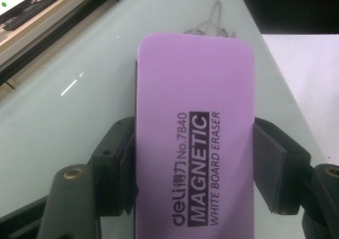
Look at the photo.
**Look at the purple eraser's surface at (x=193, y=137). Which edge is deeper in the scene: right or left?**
right

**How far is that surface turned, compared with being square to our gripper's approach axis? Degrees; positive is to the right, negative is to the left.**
8

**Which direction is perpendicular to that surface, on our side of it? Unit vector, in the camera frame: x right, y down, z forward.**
[0.12, -0.09, -0.99]

